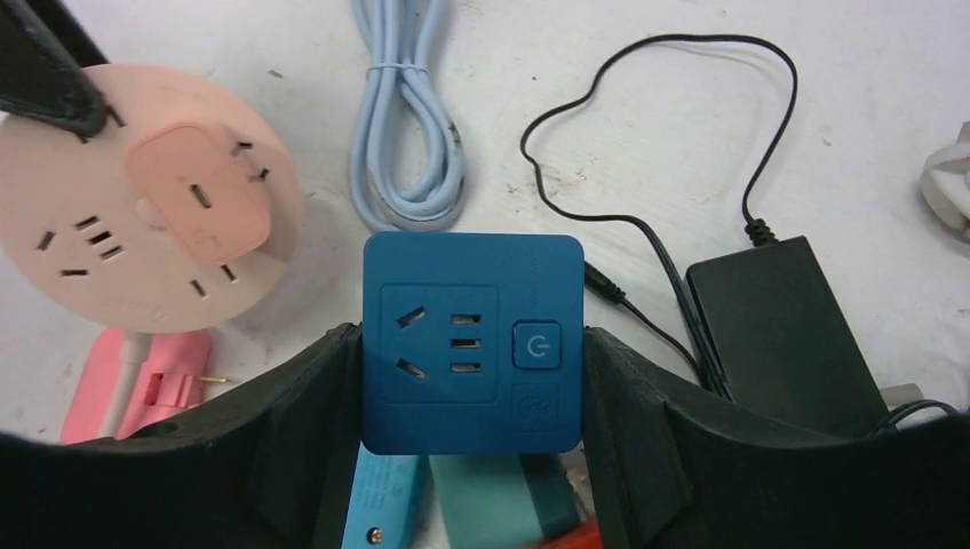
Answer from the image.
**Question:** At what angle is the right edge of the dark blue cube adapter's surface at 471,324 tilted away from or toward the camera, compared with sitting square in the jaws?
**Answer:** 3 degrees away

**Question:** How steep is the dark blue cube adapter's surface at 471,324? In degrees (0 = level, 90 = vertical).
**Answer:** 26 degrees

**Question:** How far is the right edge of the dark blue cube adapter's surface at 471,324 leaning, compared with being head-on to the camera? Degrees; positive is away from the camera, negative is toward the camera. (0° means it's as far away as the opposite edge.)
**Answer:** 2

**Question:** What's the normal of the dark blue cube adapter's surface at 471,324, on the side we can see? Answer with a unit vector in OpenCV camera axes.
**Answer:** (0.07, -0.02, -1.00)

